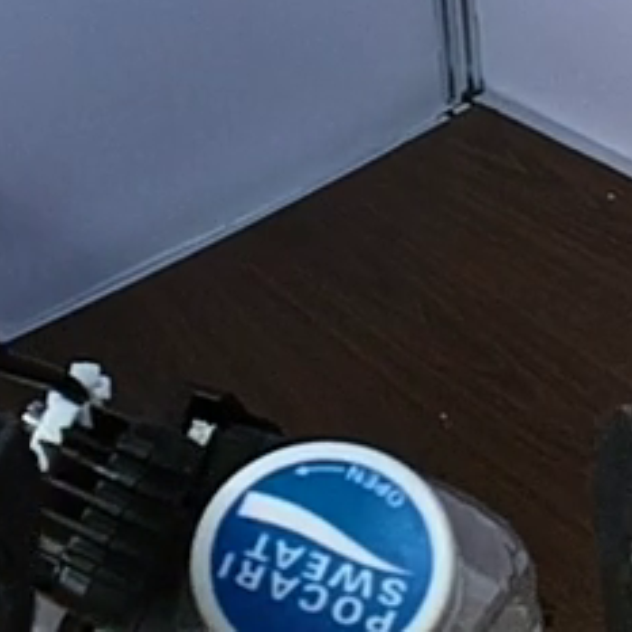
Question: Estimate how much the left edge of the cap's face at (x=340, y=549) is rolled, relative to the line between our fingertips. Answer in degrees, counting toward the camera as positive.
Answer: -6

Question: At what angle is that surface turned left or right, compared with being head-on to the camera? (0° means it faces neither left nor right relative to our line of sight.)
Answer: left by 6 degrees

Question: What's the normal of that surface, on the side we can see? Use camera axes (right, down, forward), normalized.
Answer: (-0.12, -0.37, -0.92)

